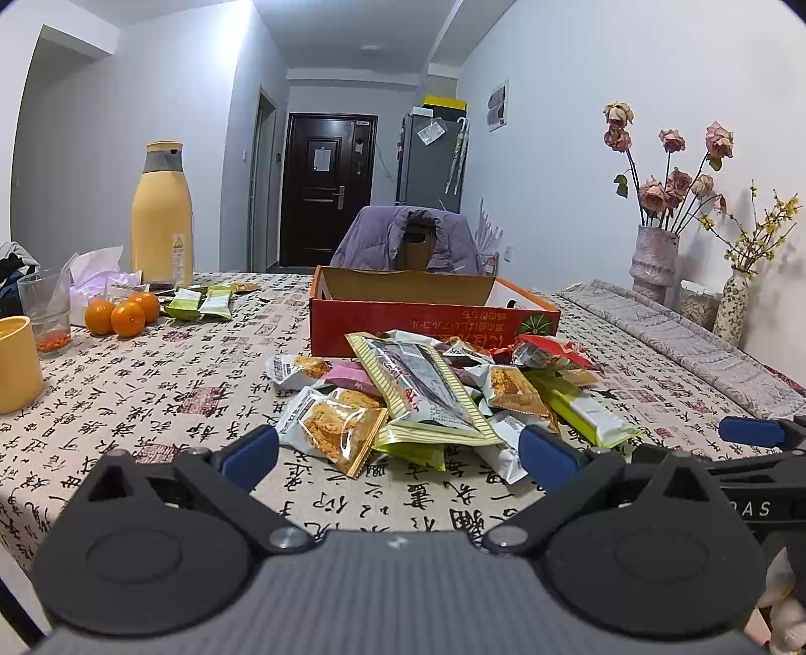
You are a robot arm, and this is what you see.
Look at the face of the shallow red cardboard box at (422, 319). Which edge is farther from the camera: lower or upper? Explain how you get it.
Normal (right, down, forward): [0.17, 0.37, -0.91]
Result: Lower
